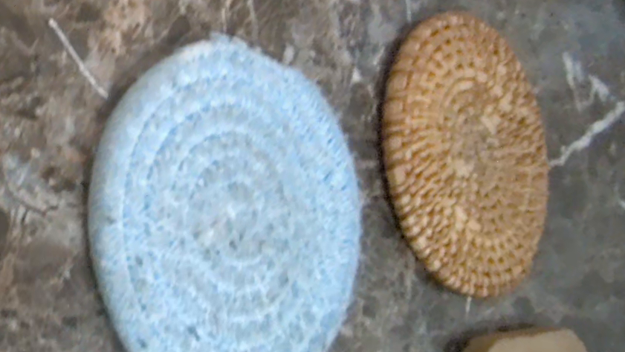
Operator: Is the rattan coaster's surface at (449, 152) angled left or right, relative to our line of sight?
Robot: right
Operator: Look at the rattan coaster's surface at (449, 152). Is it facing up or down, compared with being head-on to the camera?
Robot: up
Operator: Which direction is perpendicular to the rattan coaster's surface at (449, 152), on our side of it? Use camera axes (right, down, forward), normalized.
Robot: (0.85, -0.09, -0.52)
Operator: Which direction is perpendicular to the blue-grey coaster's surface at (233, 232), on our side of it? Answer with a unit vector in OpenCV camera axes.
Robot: (0.85, -0.09, -0.52)
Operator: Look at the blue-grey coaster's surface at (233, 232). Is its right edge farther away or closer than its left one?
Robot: farther away
